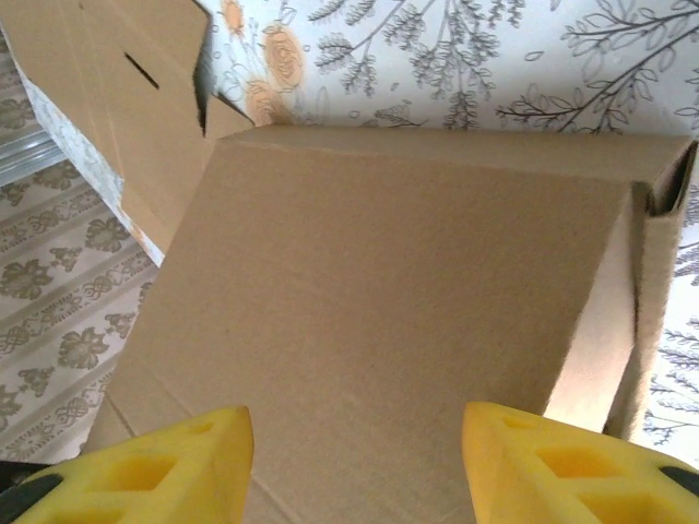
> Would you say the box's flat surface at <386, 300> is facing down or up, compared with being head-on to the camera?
Up.
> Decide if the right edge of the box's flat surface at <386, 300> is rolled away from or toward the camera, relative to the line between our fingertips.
Toward.
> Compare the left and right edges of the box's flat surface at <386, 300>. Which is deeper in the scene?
Left.
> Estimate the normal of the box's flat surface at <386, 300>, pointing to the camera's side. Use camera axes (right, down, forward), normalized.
x=-0.60, y=-0.30, z=-0.74
